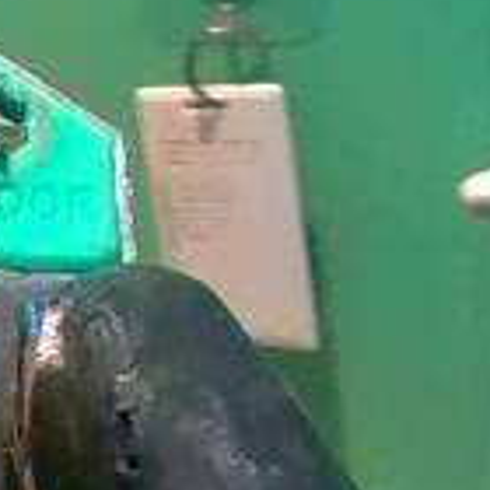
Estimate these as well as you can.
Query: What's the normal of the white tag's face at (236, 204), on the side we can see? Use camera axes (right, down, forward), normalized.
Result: x=-0.39, y=0.34, z=-0.85
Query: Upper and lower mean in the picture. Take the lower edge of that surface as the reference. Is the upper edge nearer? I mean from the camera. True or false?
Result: true
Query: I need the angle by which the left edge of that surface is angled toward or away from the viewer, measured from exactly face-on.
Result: away by 25°
